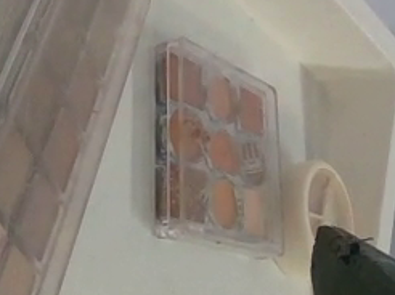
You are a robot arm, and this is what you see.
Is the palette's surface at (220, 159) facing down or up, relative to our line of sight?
Up.

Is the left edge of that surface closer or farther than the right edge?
Closer.

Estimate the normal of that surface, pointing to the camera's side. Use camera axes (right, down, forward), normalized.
x=0.76, y=-0.21, z=-0.62

